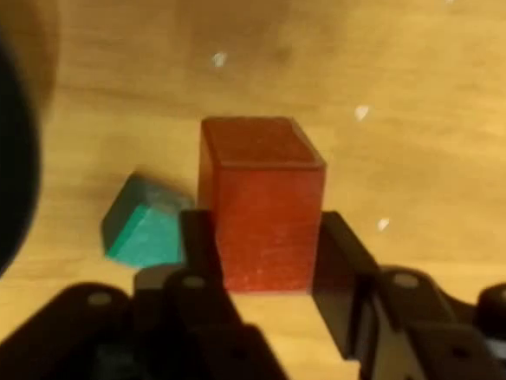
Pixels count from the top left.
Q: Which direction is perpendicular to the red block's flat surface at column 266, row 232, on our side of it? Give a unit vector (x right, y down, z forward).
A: (0.19, 0.30, -0.93)
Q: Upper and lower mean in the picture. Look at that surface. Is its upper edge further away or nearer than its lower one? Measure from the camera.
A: nearer
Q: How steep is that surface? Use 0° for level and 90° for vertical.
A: 18°
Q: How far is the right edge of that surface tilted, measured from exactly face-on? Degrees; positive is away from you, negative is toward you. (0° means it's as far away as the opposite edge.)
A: 13
